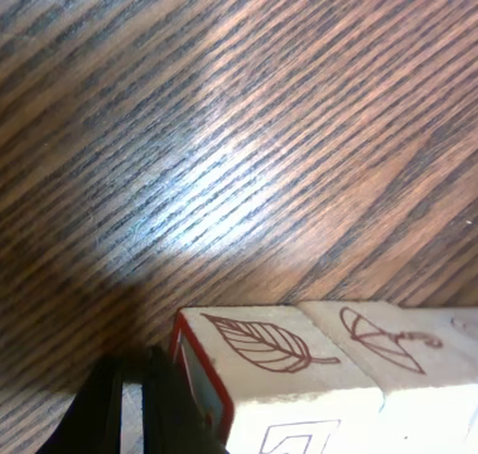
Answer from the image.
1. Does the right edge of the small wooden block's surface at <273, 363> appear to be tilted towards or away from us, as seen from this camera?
away
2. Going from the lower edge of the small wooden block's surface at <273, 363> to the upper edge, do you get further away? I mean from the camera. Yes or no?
yes
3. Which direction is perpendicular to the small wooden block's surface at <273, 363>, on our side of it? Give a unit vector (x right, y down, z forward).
(0.21, -0.93, -0.30)
